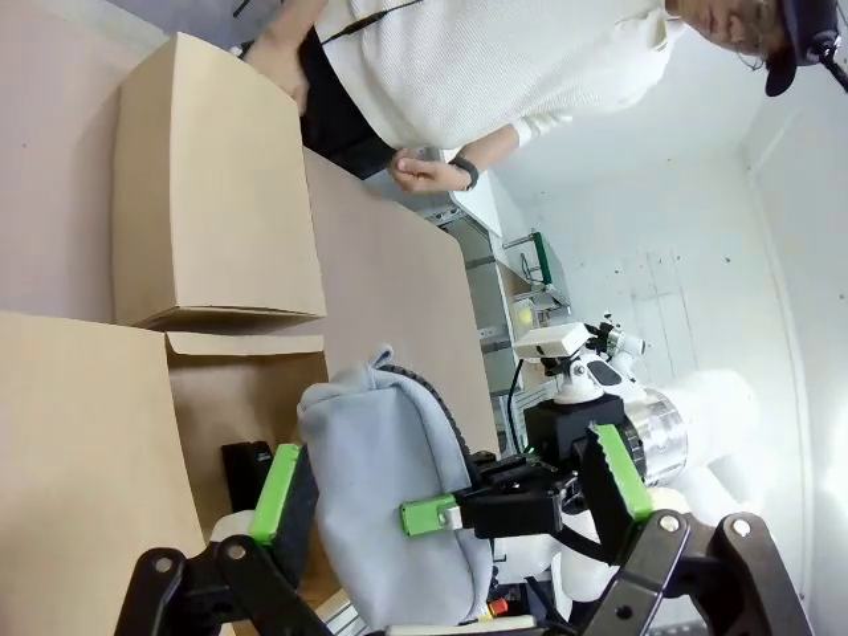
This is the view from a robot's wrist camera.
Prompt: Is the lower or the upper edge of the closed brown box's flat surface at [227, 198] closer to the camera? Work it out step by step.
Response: Normal (right, down, forward): [0.90, -0.21, -0.39]
Result: Lower

